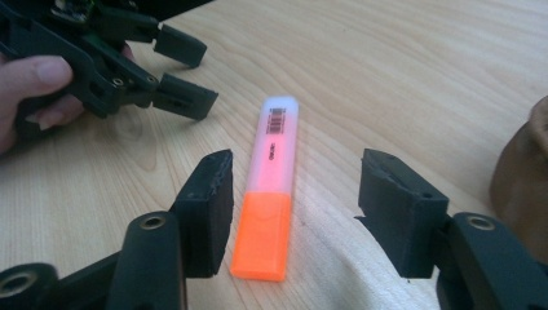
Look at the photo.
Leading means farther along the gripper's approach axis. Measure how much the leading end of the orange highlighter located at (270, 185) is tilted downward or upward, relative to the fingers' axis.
34 deg upward
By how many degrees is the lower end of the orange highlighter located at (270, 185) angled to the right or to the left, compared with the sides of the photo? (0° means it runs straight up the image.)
8 deg to the left
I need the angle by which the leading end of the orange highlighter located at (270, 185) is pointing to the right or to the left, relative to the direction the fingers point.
8 deg to the right
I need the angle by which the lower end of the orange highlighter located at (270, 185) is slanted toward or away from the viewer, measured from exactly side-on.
35 deg toward the viewer
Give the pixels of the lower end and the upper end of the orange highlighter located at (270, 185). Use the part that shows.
(257, 279) and (282, 96)
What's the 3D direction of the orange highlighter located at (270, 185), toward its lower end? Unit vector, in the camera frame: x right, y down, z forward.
x=-0.11, y=0.78, z=-0.61
